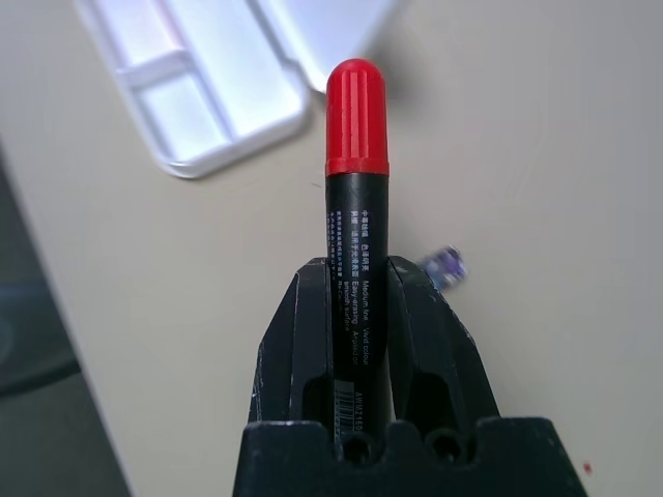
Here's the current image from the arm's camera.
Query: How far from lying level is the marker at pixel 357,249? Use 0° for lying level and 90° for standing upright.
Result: 7°
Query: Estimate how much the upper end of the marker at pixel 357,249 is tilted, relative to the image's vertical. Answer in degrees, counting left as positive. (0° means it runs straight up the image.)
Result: 1
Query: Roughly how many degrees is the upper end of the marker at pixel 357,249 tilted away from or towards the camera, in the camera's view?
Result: 3° away
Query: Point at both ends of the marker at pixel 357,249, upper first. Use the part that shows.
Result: 354,59 and 359,439
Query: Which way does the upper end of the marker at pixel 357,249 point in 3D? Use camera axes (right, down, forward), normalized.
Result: x=-0.01, y=-1.00, z=0.04
